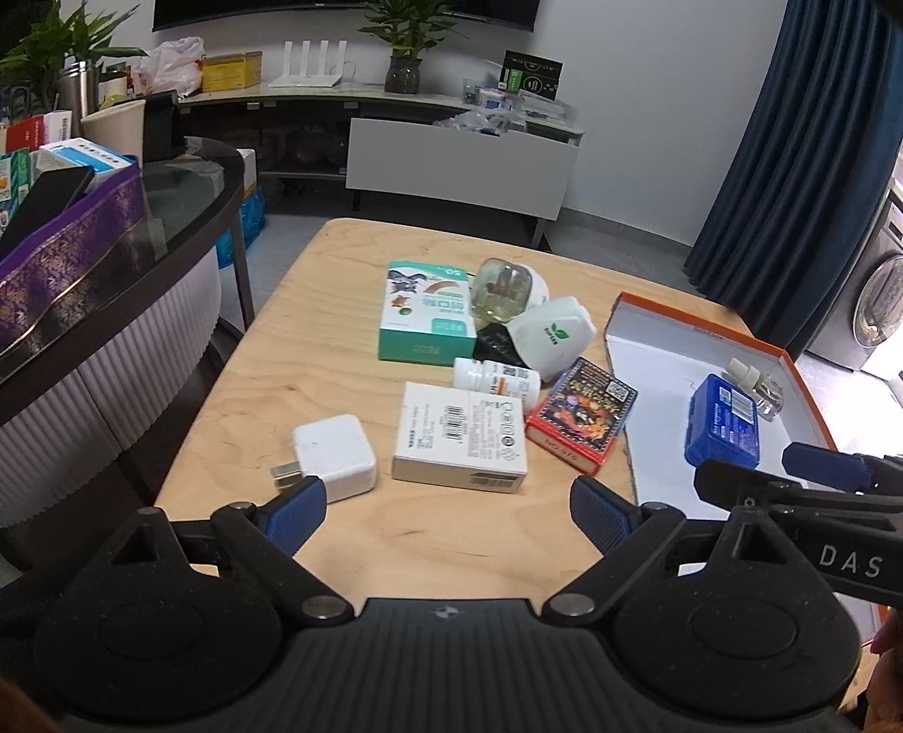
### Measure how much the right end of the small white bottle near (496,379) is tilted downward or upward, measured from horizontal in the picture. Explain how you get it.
Ends: right (541,388); left (452,371)
Result: 11° downward

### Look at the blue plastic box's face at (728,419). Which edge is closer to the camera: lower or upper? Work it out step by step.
Normal (right, down, forward): x=0.15, y=-0.73, z=-0.67
Result: the lower edge

